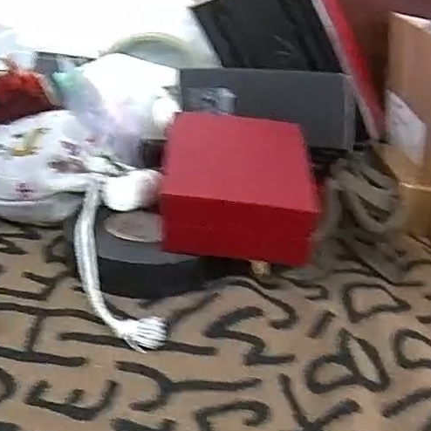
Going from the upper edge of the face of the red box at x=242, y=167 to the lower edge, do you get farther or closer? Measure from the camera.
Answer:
Closer.
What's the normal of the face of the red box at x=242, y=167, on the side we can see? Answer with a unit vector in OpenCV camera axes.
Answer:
(0.06, -0.80, -0.60)
